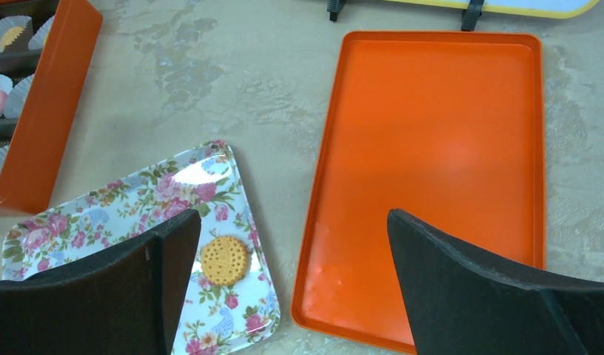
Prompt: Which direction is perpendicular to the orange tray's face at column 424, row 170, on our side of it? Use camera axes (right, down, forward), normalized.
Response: [-0.19, -0.31, -0.93]

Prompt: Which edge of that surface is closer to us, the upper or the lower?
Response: Lower

